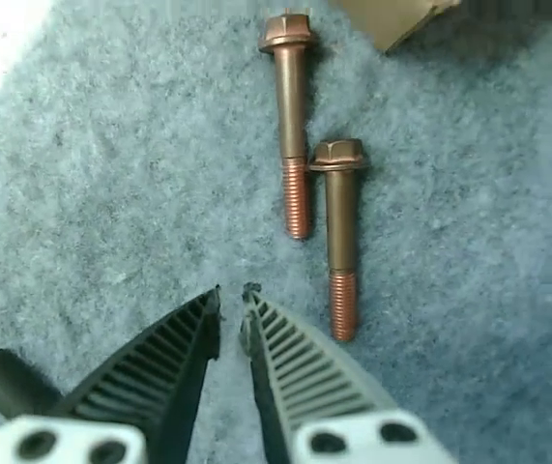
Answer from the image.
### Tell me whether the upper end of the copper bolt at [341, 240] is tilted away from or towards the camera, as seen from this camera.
Towards.

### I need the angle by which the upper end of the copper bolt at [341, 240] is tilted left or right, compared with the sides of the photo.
Left by 1°.

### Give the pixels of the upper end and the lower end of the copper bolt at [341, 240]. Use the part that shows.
[339, 140] and [344, 340]

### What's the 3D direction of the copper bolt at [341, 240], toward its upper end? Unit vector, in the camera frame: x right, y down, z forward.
[-0.07, -0.96, -0.29]

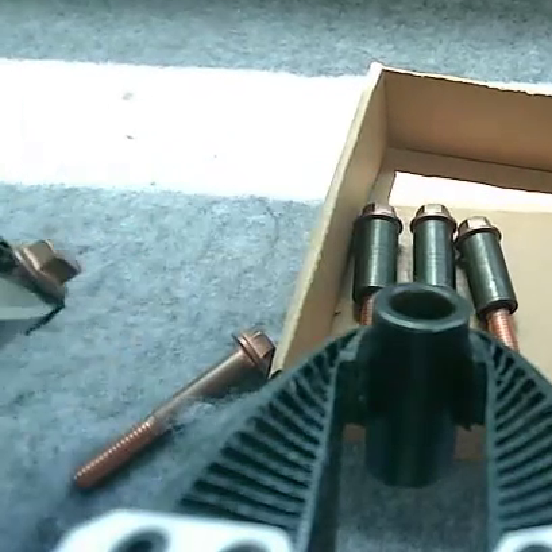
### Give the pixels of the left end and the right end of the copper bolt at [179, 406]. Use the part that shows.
[75, 484] and [270, 339]

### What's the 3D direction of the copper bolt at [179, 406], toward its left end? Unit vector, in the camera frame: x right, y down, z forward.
[-0.80, 0.57, -0.18]

